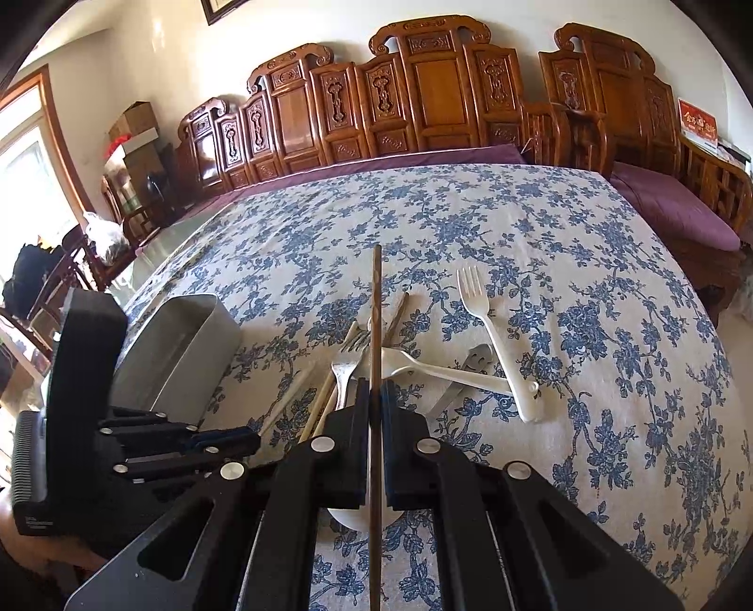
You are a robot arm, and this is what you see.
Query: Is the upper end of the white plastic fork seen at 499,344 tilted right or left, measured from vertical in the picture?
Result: left
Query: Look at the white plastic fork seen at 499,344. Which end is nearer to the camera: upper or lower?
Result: lower
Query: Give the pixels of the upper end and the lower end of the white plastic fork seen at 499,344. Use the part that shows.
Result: 457,269 and 535,422
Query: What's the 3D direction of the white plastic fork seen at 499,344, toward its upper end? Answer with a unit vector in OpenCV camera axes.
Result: x=-0.10, y=-0.62, z=0.78
